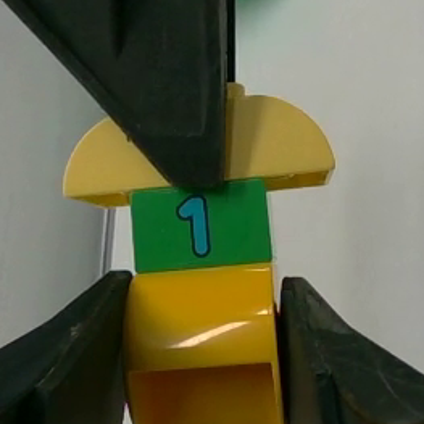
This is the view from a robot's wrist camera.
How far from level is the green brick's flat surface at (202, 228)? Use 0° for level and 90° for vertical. 42 deg
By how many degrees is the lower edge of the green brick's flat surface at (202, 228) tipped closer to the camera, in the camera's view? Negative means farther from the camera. 3
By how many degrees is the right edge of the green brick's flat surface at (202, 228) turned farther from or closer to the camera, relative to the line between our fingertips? Closer by 6 deg
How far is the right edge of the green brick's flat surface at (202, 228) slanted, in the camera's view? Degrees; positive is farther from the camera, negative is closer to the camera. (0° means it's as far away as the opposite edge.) -9
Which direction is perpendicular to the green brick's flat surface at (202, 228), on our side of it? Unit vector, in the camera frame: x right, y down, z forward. x=-0.14, y=-0.08, z=-0.99
